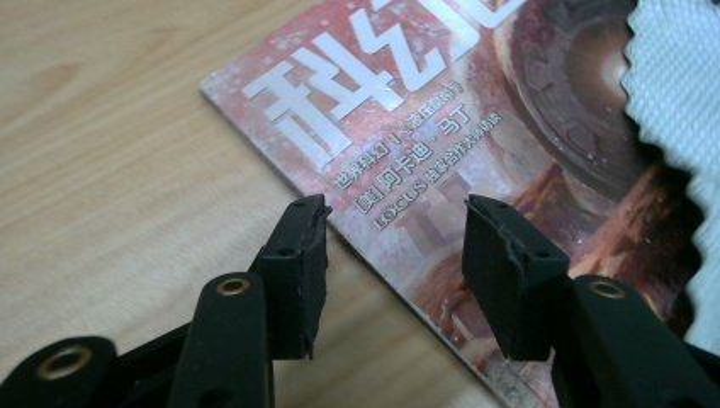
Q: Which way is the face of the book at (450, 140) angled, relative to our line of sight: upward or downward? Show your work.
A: Normal (right, down, forward): [0.01, -0.36, -0.93]
Result: upward
